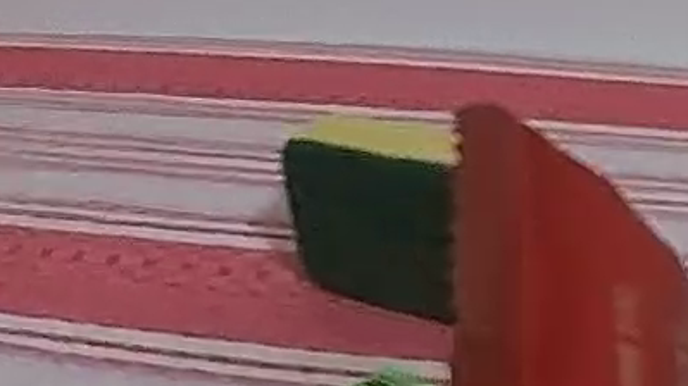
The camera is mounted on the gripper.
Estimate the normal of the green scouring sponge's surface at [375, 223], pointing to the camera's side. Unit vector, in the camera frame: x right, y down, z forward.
x=-0.49, y=0.45, z=-0.75
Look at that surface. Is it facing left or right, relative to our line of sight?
Left
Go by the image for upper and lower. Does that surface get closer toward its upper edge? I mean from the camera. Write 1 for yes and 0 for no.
1
